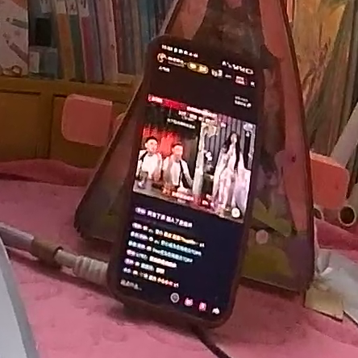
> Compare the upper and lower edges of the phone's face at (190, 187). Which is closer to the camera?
lower
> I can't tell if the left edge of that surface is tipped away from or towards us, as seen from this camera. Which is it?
towards
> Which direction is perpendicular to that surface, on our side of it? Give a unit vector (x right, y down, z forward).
x=0.18, y=-0.25, z=-0.95
